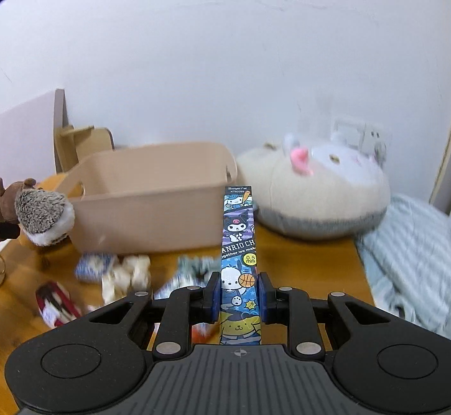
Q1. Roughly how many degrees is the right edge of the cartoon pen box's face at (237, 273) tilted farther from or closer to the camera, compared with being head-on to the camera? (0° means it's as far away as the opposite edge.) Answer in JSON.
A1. {"direction": "closer", "degrees": 2}

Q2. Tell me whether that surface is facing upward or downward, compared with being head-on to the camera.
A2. up

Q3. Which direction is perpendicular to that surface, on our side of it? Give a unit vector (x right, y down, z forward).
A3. (-0.07, -0.72, -0.70)

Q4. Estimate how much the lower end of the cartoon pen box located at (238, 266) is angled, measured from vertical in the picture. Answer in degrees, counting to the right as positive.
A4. 0

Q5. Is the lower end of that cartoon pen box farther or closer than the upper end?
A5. closer

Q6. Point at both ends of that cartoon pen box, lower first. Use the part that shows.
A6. (238, 345) and (237, 186)

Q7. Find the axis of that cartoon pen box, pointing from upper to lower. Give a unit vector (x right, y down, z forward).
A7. (-0.03, 0.70, -0.71)

